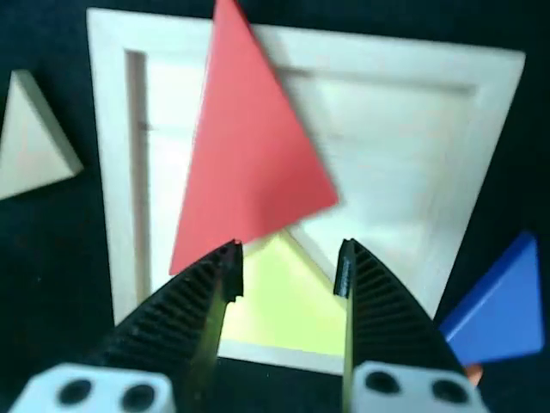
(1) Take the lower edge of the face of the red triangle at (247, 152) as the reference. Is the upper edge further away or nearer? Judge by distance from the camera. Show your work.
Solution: Normal (right, down, forward): (-0.05, 0.45, -0.89)
Result: nearer
